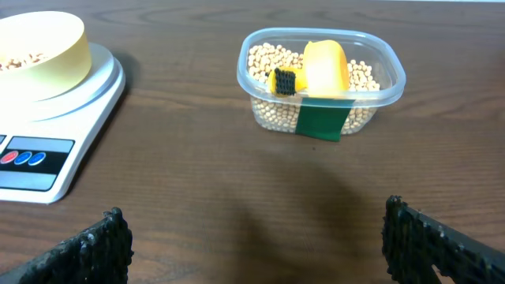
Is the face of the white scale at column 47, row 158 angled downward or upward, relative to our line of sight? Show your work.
Normal (right, down, forward): (0.02, -0.56, -0.83)
Result: up

